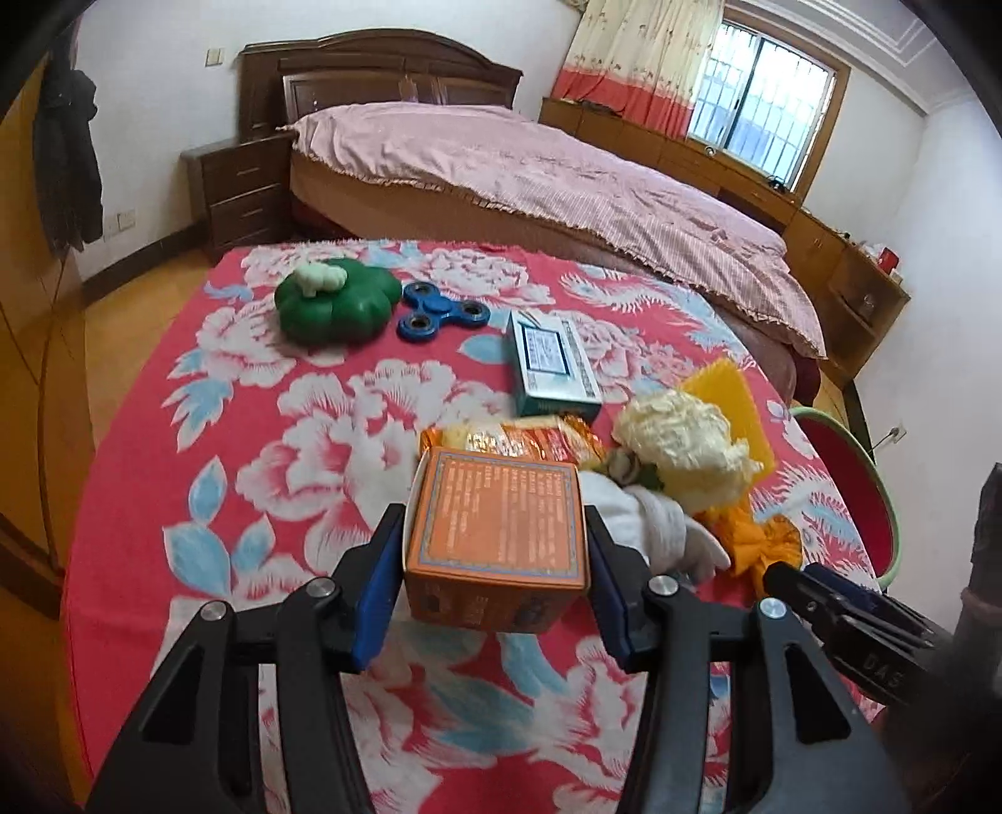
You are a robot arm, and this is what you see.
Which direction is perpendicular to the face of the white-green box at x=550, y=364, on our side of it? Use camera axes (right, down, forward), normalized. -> (0.21, -0.68, -0.71)
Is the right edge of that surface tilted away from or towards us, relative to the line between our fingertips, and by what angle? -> 11 degrees away from us
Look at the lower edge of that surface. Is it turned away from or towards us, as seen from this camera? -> Towards us
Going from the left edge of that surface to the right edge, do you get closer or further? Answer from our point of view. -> Further
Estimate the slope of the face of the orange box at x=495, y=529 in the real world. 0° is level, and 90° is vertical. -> 6 degrees
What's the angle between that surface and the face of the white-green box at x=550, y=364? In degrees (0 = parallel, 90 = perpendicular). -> 6 degrees
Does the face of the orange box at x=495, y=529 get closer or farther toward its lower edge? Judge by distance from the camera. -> Closer
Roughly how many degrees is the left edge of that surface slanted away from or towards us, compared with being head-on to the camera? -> 6 degrees towards us
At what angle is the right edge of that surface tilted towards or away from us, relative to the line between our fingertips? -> 5 degrees away from us
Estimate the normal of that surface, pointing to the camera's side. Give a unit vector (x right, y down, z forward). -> (0.11, -0.70, -0.70)
